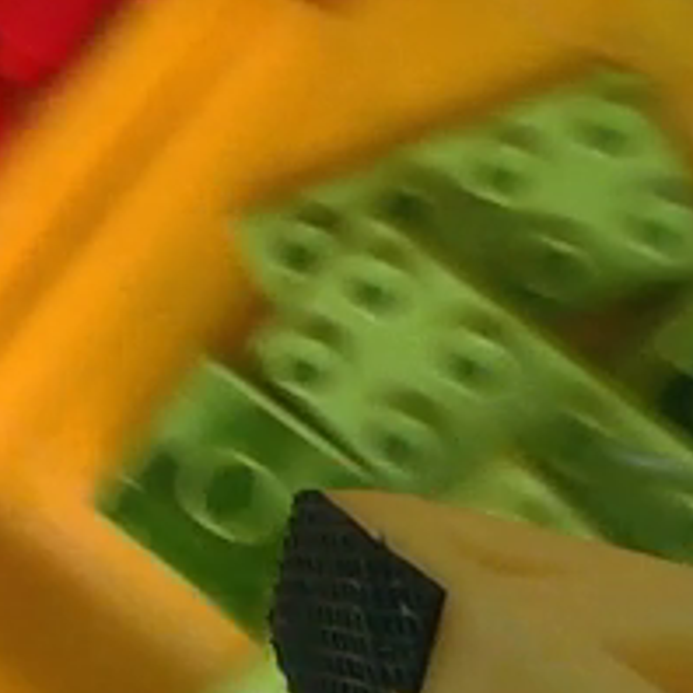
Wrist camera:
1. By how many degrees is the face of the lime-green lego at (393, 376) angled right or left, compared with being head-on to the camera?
Left by 9 degrees
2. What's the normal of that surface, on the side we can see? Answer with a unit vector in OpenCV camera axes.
[-0.18, 0.01, -0.98]
